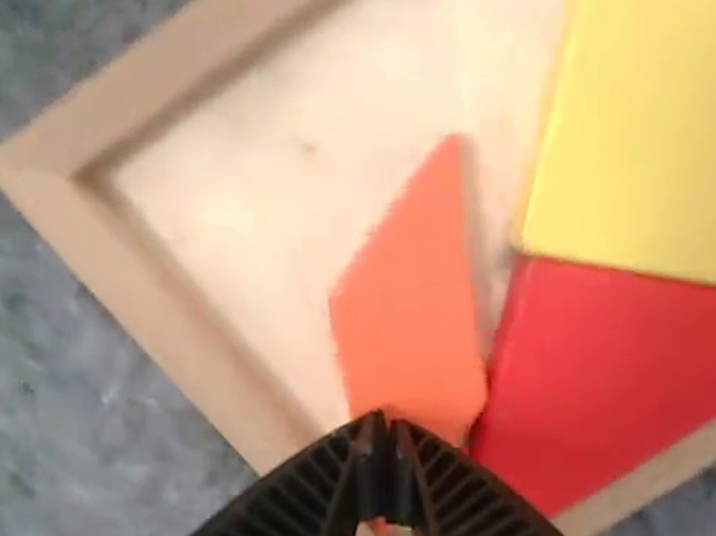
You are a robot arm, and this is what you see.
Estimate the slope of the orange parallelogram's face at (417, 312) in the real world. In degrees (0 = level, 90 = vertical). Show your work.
Normal (right, down, forward): x=-0.04, y=0.22, z=-0.98
Up: x=0.01, y=0.19, z=-0.98
Result: 3 degrees.
